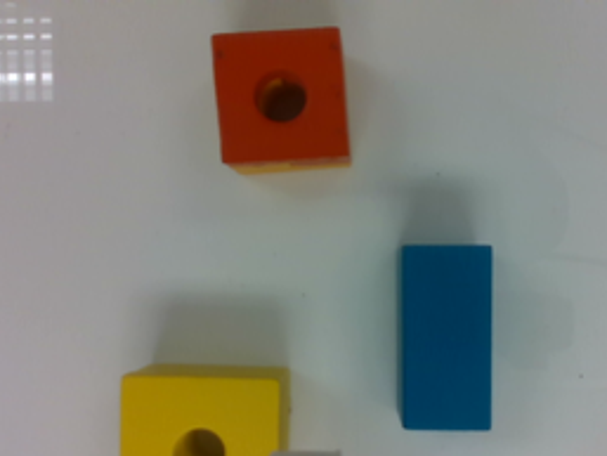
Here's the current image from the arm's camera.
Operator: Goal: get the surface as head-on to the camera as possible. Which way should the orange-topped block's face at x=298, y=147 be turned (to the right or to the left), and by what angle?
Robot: Turn it 6° right.
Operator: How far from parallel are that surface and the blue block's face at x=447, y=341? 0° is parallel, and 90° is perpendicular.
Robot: 1°.
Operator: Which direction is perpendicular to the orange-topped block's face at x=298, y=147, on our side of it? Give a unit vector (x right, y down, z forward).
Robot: (-0.11, -0.02, -0.99)
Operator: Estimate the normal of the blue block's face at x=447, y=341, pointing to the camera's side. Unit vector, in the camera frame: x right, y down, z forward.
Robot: (-0.11, -0.03, -0.99)
